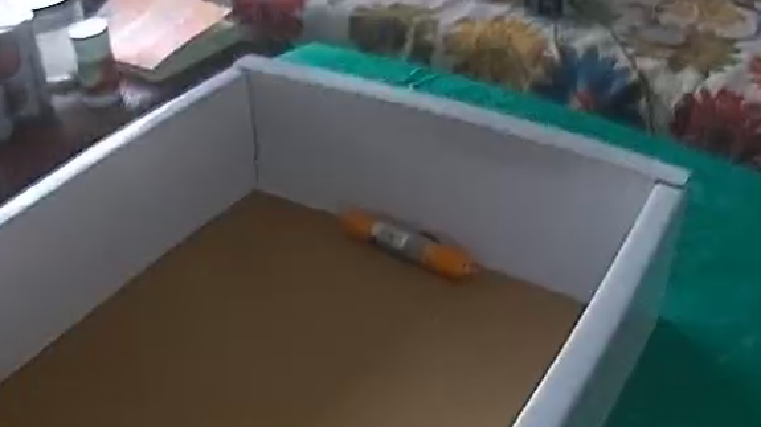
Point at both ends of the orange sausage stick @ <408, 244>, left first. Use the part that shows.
<340, 215> and <476, 273>

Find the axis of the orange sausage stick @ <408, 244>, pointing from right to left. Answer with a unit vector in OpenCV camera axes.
(-0.82, -0.32, 0.48)

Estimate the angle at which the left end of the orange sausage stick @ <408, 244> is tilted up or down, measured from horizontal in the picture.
Up by 23°.

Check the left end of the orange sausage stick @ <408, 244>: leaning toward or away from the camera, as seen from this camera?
Away.

